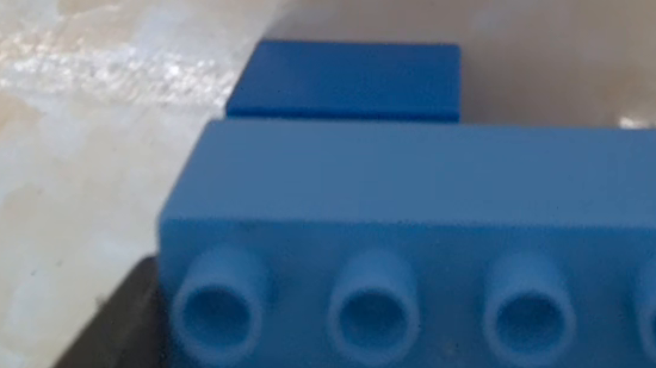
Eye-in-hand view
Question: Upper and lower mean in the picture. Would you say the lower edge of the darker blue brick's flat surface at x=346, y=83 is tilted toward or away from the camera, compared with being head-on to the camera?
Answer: Toward the camera

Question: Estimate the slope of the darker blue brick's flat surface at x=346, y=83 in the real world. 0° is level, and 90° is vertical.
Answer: 88 degrees

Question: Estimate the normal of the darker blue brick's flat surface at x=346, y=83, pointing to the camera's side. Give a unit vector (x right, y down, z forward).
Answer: x=-0.03, y=-0.86, z=-0.51

